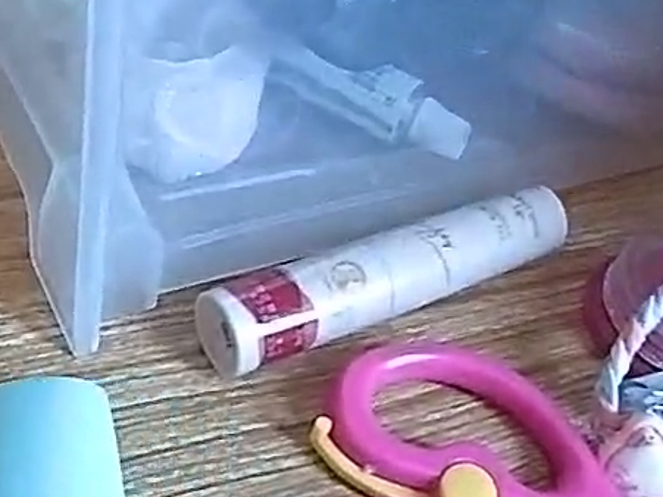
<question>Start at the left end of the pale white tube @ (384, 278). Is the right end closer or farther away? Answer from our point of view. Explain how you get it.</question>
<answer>Ends: right (565, 211); left (200, 343)
Axis, left to right (right, down, forward): x=0.80, y=-0.27, z=0.54
Result: farther away</answer>
